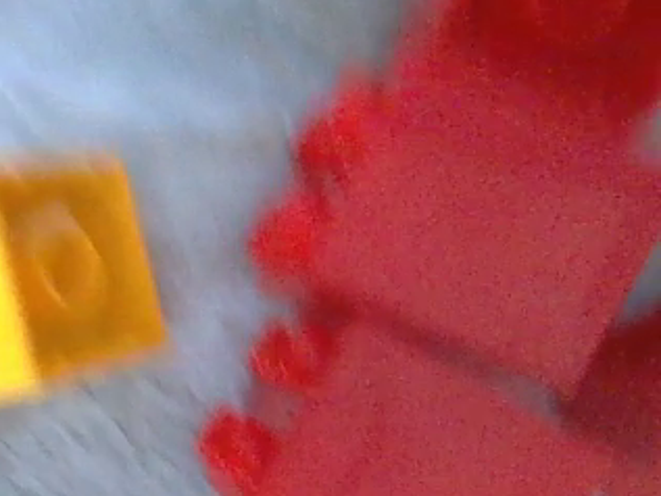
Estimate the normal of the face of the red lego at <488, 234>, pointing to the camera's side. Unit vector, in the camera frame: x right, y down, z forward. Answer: [0.26, -0.09, -0.96]
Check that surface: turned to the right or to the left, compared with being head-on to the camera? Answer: right
